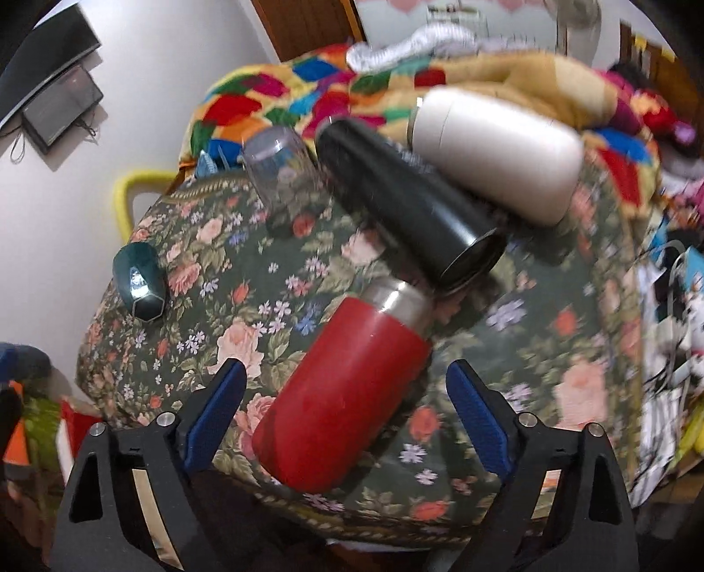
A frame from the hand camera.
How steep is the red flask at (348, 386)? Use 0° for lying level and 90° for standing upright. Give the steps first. Ends: upper (408, 283); lower (283, 483)
Axis, lower to upper (right, down, forward): (0.51, -0.82, 0.25)
Up: (-0.28, -0.43, -0.86)
Result: 0°
